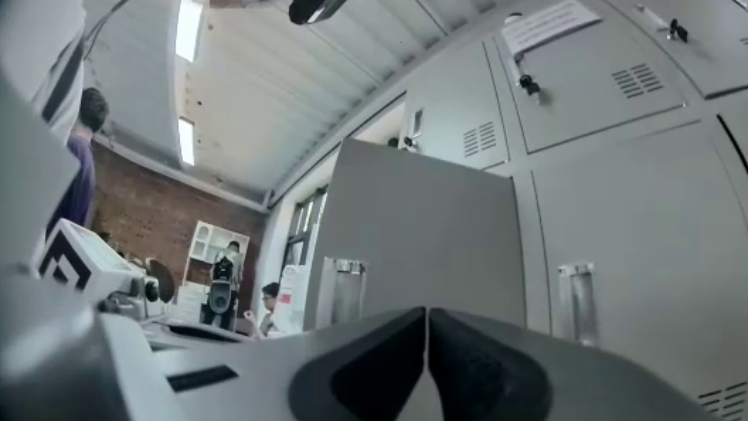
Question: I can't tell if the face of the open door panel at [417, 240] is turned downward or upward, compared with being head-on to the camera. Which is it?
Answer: upward

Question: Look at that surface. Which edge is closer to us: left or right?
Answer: the left edge

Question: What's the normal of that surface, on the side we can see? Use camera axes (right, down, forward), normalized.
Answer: x=0.12, y=-0.32, z=-0.94

